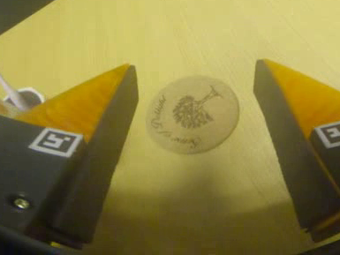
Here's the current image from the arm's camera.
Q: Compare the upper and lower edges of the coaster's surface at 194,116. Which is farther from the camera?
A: upper
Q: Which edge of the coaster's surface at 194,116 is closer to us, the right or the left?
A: right
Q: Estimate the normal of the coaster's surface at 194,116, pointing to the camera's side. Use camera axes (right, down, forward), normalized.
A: [-0.52, -0.16, -0.84]
